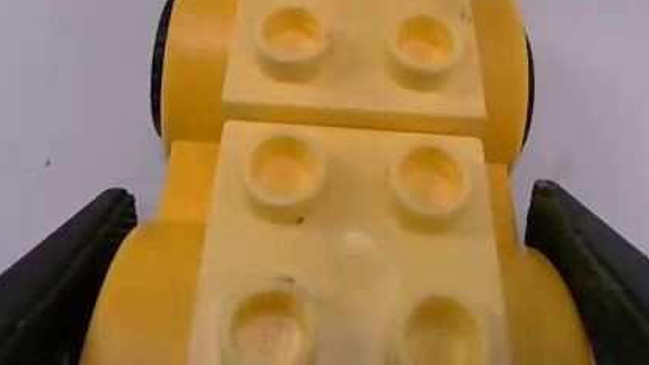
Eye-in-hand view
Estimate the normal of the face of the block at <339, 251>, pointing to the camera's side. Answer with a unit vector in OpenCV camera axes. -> [0.04, -0.37, -0.93]
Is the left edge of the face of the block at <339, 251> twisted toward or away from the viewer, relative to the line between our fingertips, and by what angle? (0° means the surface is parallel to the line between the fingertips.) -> Toward the viewer by 3°
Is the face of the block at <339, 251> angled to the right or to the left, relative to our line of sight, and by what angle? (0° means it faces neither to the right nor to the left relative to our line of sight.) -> To the right by 4°
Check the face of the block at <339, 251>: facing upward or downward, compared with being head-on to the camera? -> Upward
